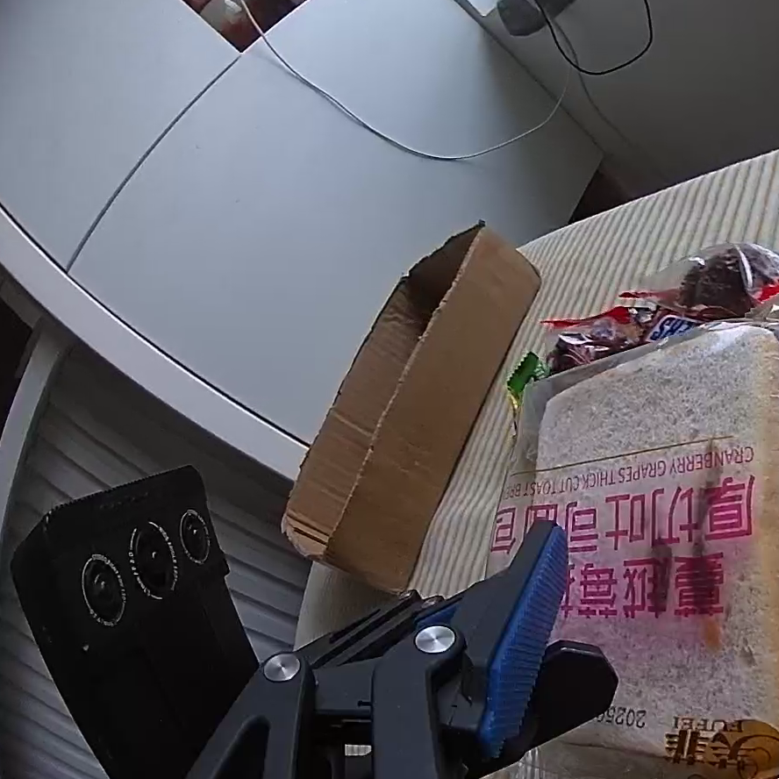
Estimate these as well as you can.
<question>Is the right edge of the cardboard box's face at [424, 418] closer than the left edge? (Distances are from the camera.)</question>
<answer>No.</answer>
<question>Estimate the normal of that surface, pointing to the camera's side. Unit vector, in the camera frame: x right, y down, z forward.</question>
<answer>(0.45, 0.02, -0.89)</answer>
